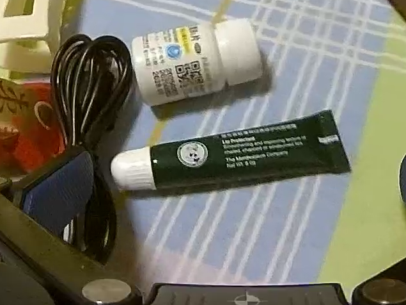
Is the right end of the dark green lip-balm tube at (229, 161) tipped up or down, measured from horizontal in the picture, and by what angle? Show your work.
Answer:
Ends: right (345, 138); left (111, 178)
Result: 10° up
